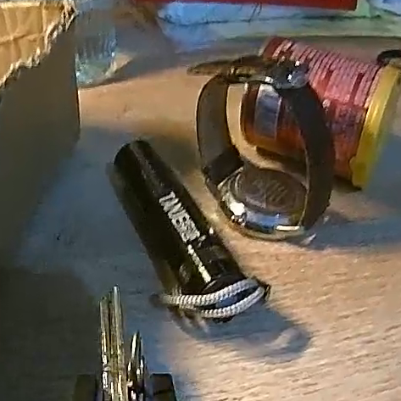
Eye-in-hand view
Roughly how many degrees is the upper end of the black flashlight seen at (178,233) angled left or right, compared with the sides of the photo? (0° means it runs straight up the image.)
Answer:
30 deg left
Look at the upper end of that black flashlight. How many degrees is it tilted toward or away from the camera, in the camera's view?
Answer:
47 deg away from the camera
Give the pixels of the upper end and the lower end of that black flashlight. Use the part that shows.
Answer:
(125,144) and (229,322)
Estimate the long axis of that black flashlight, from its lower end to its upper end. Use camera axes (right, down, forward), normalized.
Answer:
(-0.39, -0.57, 0.73)
